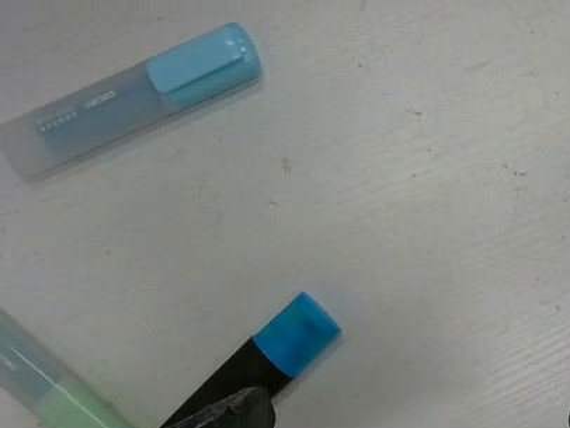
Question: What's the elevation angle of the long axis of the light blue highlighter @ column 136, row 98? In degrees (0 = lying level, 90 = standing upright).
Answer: 4°

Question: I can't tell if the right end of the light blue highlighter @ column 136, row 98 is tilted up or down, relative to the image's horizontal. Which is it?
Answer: up

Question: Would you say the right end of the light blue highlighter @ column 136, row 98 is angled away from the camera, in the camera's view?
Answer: no

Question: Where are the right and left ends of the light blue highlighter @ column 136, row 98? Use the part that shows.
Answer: column 253, row 46 and column 5, row 157

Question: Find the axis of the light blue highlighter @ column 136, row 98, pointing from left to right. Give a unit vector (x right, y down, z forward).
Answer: (0.89, -0.41, -0.19)

